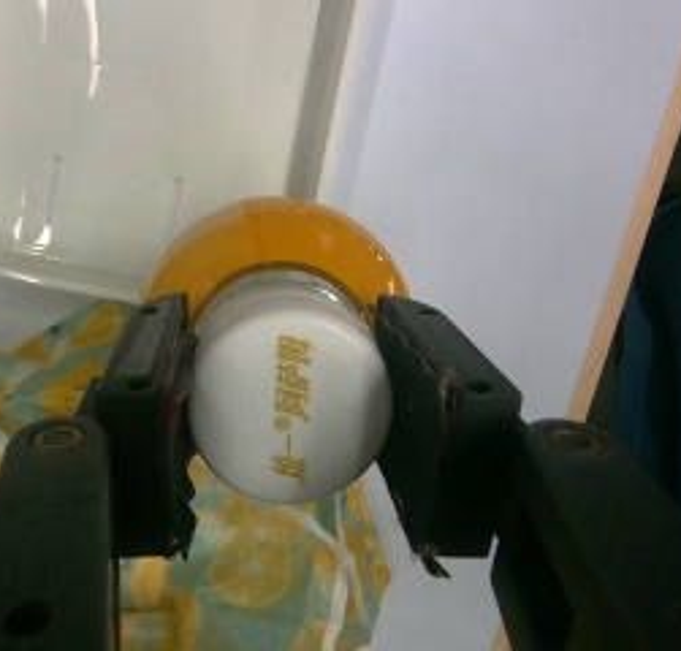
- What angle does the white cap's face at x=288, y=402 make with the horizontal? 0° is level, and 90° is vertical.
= 2 deg
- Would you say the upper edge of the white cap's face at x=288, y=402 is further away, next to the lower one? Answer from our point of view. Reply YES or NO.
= NO
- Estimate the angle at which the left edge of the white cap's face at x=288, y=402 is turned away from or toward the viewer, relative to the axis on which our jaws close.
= Away by 1 deg
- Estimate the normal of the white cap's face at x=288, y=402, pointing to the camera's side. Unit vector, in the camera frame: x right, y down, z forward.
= x=0.16, y=0.20, z=-0.97
